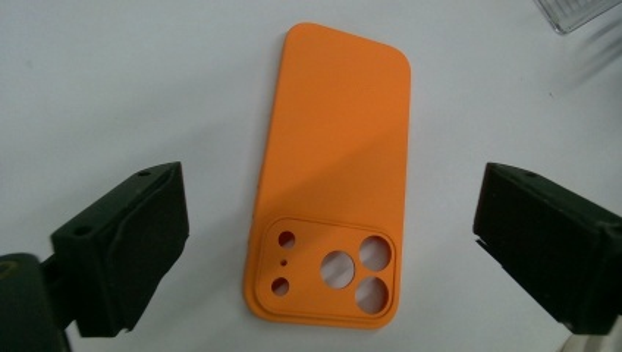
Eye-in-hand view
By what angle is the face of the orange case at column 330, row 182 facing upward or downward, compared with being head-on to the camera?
upward by 12 degrees
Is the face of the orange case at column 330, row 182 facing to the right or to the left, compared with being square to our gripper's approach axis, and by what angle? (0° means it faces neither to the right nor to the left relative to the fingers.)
to the right by 17 degrees
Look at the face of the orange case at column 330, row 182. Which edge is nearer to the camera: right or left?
the left edge
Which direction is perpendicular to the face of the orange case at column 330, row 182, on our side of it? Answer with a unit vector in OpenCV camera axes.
[0.26, -0.22, -0.94]
